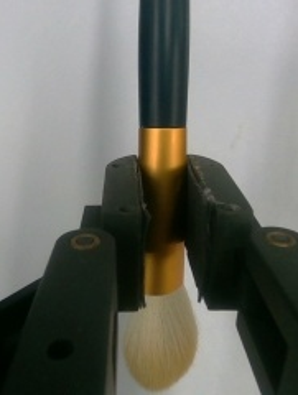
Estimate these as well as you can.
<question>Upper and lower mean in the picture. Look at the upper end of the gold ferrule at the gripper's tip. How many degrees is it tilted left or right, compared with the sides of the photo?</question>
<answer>1° left</answer>
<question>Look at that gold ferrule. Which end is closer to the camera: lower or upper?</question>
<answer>upper</answer>
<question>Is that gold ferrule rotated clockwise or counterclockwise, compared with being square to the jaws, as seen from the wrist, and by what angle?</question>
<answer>3° counterclockwise</answer>
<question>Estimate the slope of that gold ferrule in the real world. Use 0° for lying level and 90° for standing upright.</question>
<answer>23°</answer>
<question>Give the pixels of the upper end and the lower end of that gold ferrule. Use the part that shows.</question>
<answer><161, 128> and <165, 294></answer>
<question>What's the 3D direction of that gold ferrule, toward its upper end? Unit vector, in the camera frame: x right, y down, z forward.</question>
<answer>[-0.04, -0.96, -0.29]</answer>
